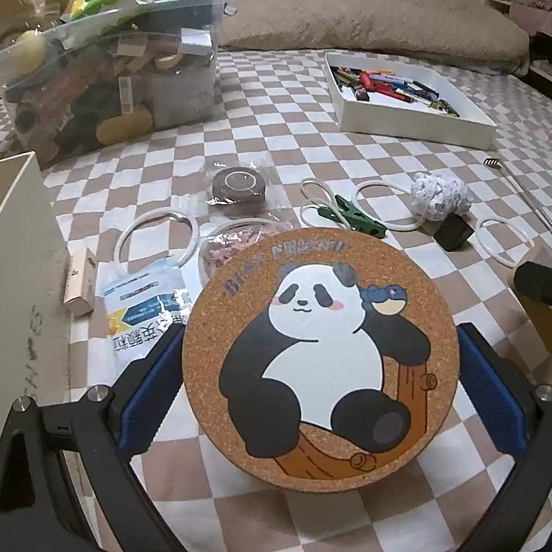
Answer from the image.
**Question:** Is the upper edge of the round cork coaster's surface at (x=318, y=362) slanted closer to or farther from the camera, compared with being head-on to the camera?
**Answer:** farther

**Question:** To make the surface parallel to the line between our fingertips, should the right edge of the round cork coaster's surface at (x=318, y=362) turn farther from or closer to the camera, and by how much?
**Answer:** turn it closer to the camera by 2°

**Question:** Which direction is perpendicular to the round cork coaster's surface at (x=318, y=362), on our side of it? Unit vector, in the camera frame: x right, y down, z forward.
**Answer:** [-0.07, -0.41, -0.91]

